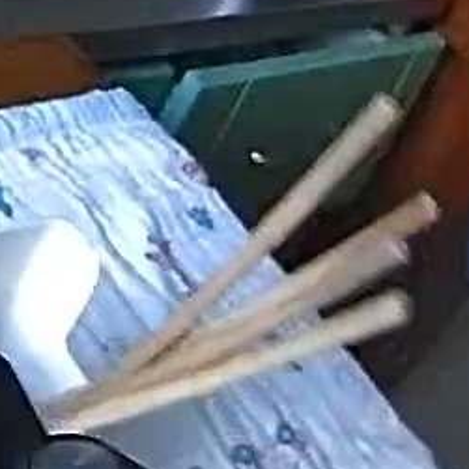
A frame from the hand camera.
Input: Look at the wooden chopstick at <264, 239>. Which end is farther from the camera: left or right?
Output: The left end.
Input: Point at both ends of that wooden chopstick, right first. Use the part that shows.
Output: <394, 100> and <124, 370>
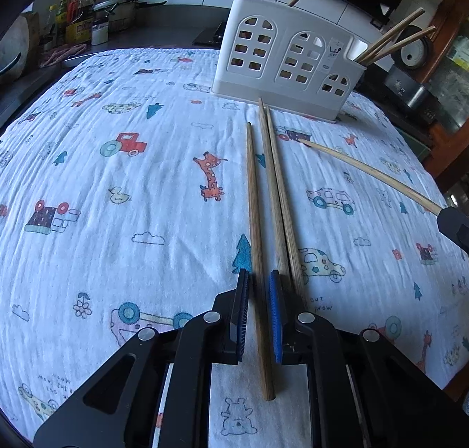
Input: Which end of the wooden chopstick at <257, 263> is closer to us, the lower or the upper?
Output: The lower end.
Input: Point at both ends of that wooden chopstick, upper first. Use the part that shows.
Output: <248, 122> and <267, 400>
